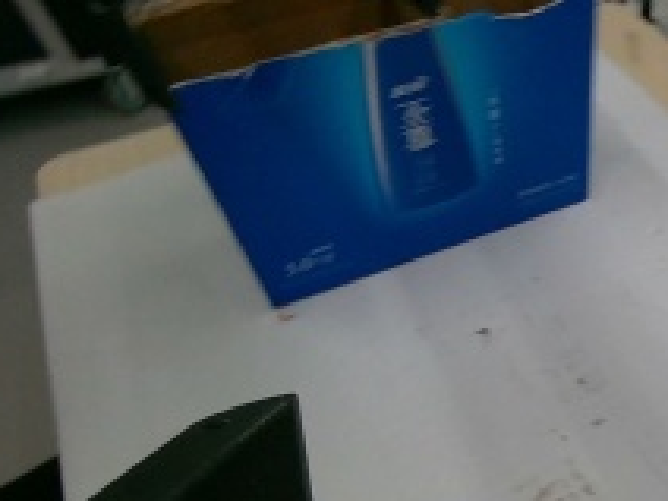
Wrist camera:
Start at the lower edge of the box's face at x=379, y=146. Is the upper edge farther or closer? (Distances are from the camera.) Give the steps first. Normal (right, down, forward): [0.25, 0.60, -0.76]
Result: closer
